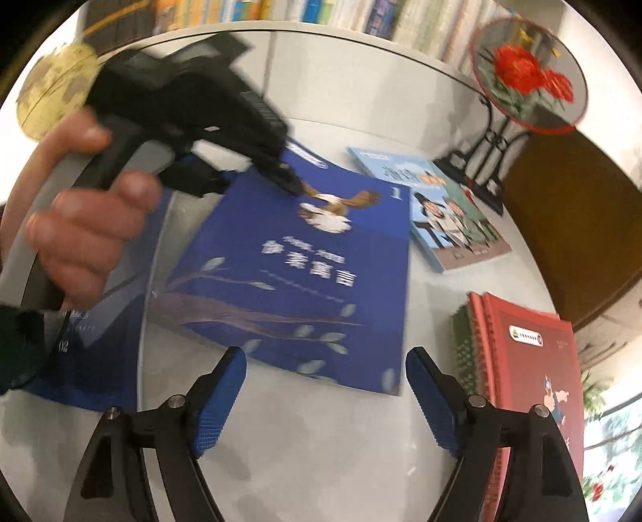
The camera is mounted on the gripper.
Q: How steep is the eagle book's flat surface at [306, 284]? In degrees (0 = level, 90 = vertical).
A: 4°
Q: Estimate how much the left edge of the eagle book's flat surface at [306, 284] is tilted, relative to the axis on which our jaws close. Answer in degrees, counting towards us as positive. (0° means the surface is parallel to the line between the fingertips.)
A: 13
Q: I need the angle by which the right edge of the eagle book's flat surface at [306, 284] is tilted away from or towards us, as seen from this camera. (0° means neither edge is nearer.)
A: 12° away
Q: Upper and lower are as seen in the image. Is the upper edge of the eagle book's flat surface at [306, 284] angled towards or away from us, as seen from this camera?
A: Away
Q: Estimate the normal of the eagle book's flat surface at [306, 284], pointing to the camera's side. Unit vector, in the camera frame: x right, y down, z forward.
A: x=0.23, y=-0.57, z=-0.79
